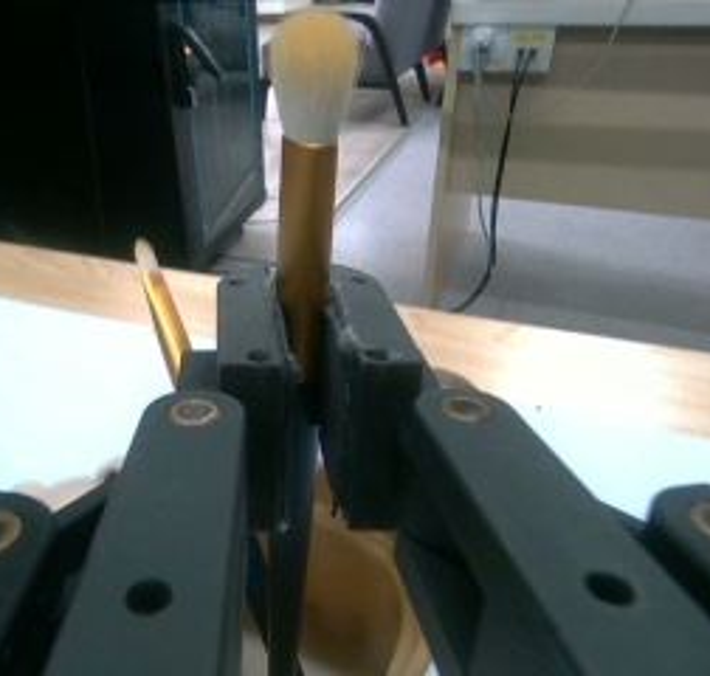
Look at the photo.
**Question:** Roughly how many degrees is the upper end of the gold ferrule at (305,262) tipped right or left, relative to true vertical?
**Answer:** Left by 1°

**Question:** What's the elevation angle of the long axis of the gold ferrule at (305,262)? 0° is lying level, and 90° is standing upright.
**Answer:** 76°

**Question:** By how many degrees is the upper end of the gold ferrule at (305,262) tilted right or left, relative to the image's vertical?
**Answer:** Right by 1°

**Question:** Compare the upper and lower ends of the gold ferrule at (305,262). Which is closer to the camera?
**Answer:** The upper end

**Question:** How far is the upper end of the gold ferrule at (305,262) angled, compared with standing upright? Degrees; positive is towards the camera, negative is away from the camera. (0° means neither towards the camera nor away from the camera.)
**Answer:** -14

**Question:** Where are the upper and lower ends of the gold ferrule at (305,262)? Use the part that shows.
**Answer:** (307,139) and (303,381)

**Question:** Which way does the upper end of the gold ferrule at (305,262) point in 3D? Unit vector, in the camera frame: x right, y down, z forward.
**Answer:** [0.04, -0.95, -0.32]

